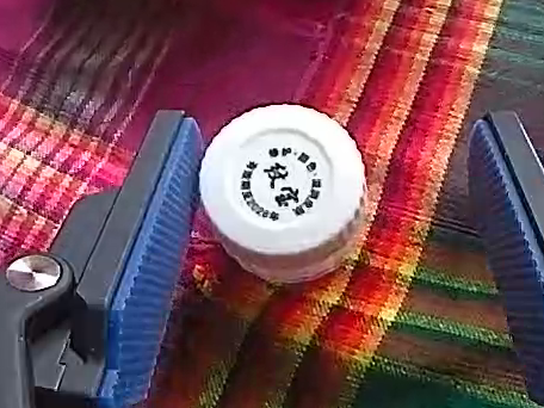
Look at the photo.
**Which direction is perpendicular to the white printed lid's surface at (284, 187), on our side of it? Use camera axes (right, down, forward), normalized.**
[-0.15, -0.26, -0.95]

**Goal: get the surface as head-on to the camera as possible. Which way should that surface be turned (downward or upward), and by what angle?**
Turn it down by 16 degrees.

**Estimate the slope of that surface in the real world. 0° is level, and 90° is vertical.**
5 degrees.

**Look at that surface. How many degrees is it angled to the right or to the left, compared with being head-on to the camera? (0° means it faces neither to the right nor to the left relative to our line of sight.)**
Left by 8 degrees.

